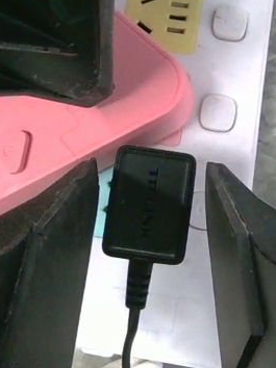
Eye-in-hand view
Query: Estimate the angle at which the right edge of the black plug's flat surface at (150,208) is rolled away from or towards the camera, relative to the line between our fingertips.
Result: 3° away from the camera.
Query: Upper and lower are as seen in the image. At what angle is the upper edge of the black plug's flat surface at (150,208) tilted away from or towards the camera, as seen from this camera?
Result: 2° away from the camera.
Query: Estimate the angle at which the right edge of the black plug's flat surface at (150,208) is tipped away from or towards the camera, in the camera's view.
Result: 0°.
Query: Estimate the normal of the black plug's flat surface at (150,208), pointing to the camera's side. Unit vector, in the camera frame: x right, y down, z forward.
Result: x=-0.02, y=-0.09, z=-1.00
